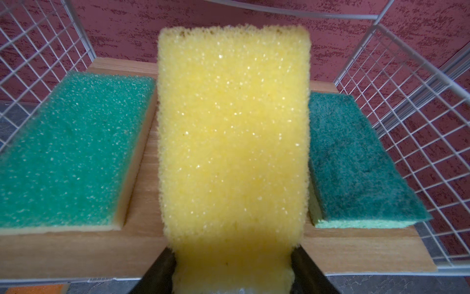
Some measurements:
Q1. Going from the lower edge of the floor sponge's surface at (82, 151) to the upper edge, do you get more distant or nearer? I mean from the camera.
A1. more distant

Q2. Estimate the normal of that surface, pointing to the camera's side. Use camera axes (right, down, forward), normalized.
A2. (0.14, -0.57, -0.81)

